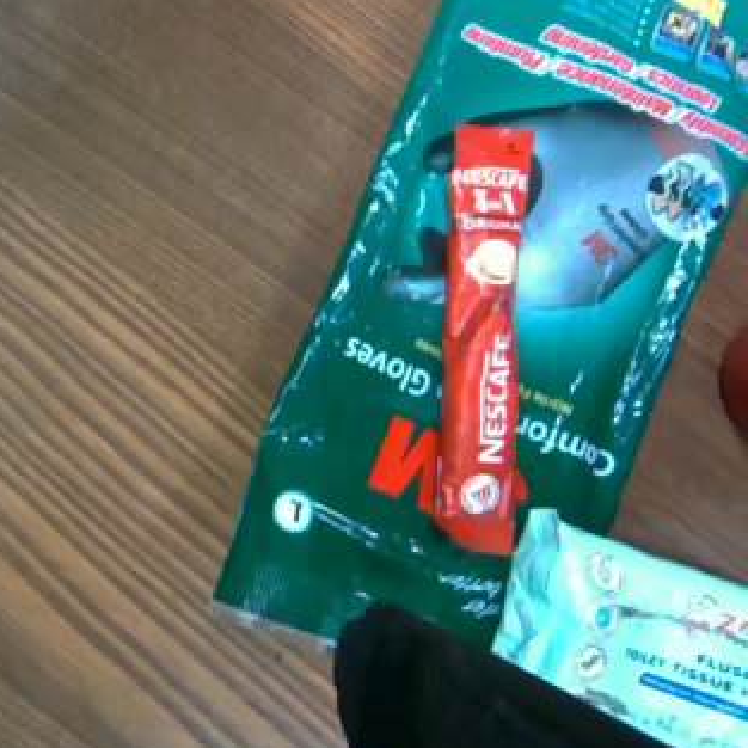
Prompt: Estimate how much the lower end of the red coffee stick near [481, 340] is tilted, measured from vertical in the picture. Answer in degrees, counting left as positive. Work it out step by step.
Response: Ends: lower [471, 550]; upper [491, 124]
Result: 3

